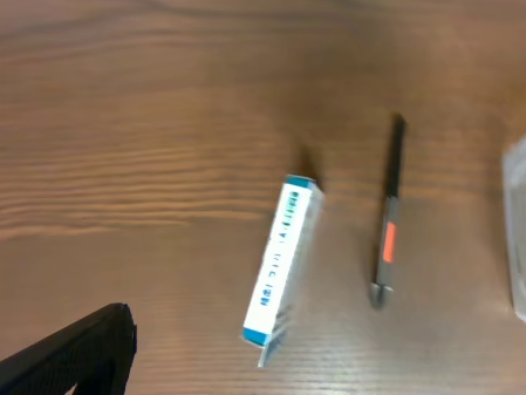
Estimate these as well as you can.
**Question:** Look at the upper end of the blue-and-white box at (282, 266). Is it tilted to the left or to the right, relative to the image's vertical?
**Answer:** right

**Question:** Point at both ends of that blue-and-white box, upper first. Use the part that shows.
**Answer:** (307, 177) and (255, 365)

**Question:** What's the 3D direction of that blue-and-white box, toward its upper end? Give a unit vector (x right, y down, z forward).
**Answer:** [0.27, -0.96, 0.04]

